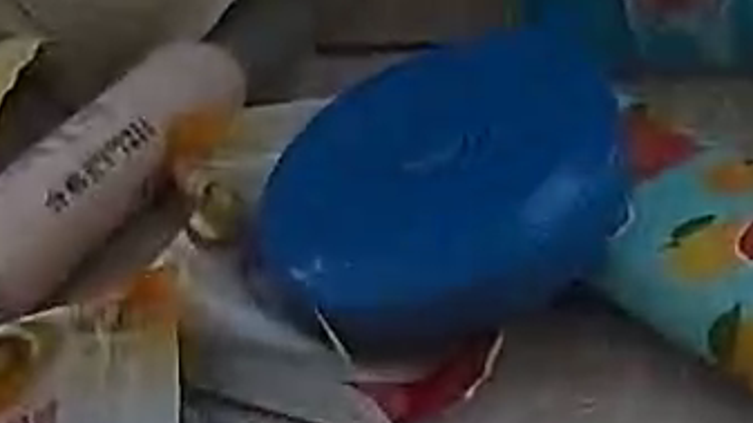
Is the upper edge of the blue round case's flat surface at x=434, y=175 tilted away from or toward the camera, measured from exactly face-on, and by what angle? Away from the camera by 44 degrees.
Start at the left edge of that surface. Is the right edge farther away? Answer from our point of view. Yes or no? No.
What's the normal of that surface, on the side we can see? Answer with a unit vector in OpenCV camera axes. (-0.29, -0.65, -0.70)
